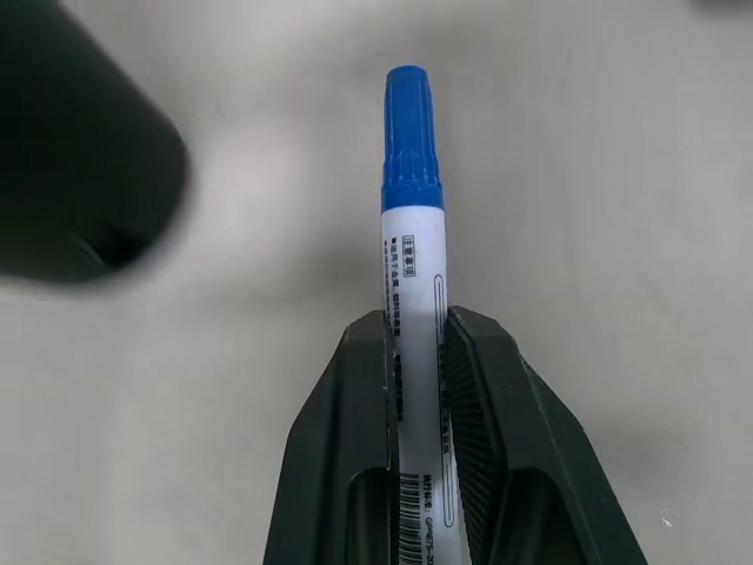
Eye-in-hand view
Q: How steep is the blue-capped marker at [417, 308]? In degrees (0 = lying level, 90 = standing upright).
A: 2°.
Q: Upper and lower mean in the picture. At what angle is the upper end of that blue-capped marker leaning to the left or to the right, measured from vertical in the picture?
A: 3° left.
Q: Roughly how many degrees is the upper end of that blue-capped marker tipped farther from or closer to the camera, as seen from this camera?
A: 9° farther.
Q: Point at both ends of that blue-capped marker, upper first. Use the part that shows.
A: [403, 66] and [432, 564]
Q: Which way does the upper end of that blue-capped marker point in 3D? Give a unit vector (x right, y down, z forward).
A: x=-0.04, y=-0.98, z=0.18
